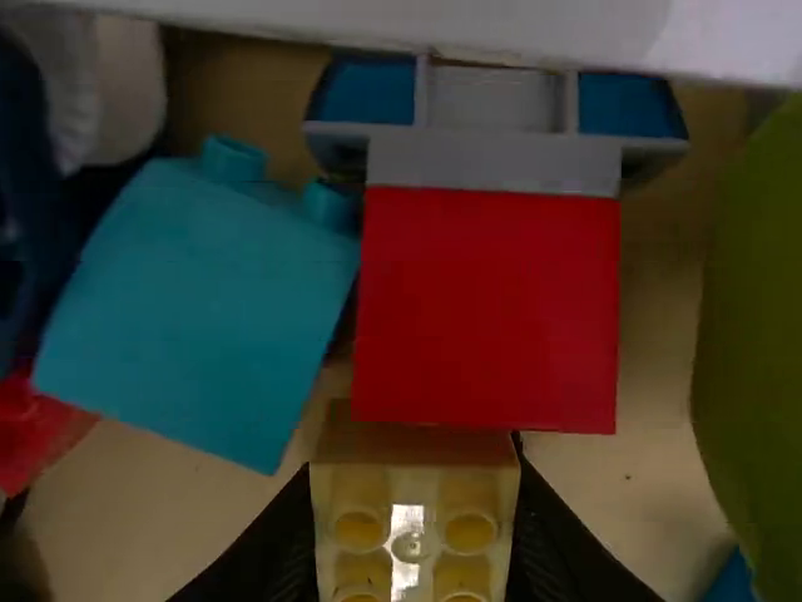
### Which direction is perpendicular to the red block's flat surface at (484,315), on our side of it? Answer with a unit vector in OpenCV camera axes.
[-0.08, -0.08, -0.99]

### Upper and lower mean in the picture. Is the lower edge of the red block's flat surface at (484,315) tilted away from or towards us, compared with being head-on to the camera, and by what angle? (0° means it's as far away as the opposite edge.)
3 degrees towards us

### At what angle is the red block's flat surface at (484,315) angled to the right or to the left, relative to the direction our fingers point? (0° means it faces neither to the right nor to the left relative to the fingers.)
4 degrees to the left

